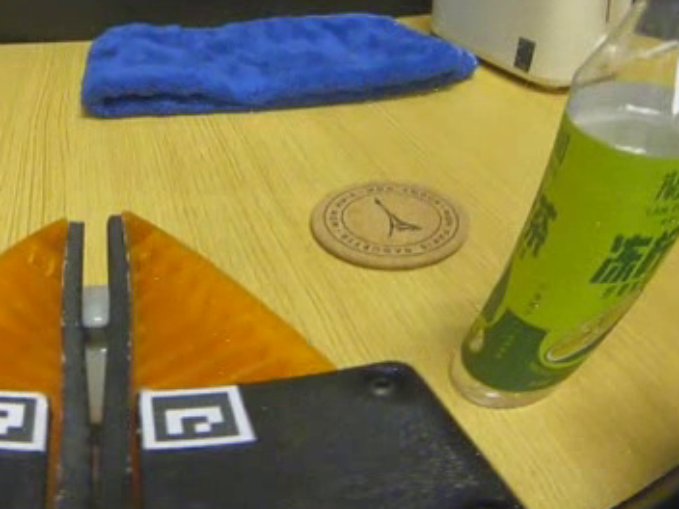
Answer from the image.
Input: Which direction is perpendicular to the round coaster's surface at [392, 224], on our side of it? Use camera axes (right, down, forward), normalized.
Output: [0.13, -0.74, -0.65]
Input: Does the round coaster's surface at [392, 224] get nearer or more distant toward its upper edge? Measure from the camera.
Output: more distant
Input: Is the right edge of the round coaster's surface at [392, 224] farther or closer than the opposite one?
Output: farther
